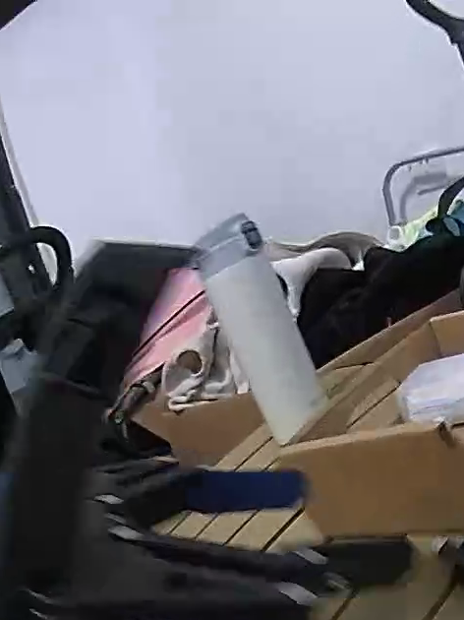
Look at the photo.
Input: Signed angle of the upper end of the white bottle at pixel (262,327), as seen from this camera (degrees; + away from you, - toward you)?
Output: -8
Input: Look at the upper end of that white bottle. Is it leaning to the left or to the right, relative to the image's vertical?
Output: left
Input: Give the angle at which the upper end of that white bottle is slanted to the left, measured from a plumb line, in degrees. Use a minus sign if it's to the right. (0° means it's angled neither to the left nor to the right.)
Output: 0
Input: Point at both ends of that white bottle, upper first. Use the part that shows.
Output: (219,224) and (309,431)
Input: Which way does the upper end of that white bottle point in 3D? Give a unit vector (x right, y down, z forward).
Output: [-0.45, -0.89, -0.08]
